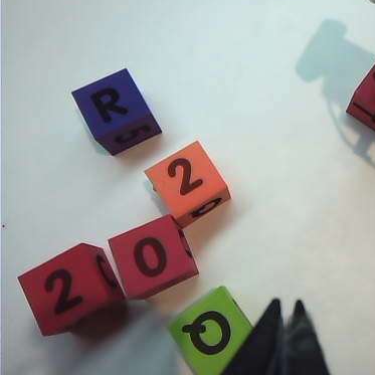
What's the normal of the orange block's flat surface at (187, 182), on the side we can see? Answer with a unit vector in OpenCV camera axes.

(-0.15, -0.20, -0.97)

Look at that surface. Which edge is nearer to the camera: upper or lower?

The lower edge.

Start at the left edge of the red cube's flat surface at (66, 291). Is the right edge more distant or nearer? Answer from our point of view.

Nearer.

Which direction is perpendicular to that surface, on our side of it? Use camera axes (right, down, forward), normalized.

(-0.15, -0.22, -0.96)

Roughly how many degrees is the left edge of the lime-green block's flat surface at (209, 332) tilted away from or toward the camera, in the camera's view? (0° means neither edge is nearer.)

6° away from the camera.

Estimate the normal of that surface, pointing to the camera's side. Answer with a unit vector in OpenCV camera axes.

(-0.15, -0.22, -0.96)

